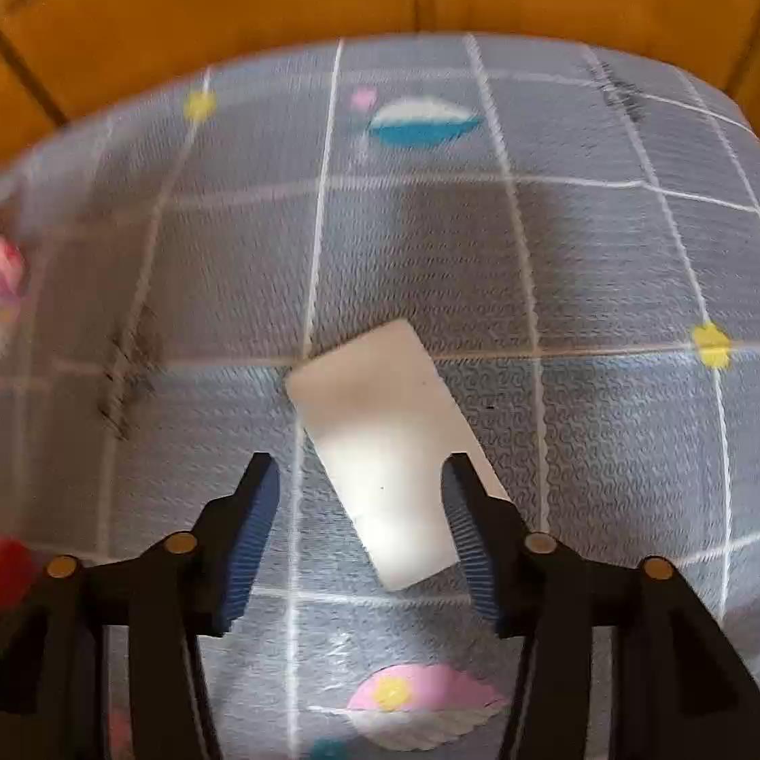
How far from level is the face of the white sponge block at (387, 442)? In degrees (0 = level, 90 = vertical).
5 degrees
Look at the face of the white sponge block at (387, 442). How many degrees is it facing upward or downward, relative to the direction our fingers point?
upward by 32 degrees
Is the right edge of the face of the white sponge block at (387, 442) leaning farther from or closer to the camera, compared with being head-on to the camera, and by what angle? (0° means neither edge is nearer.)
closer to the camera by 8 degrees
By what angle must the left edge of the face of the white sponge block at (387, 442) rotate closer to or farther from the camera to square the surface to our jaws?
turn it closer to the camera by 12 degrees
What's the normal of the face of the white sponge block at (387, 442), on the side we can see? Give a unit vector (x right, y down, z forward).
x=-0.15, y=-0.22, z=-0.96
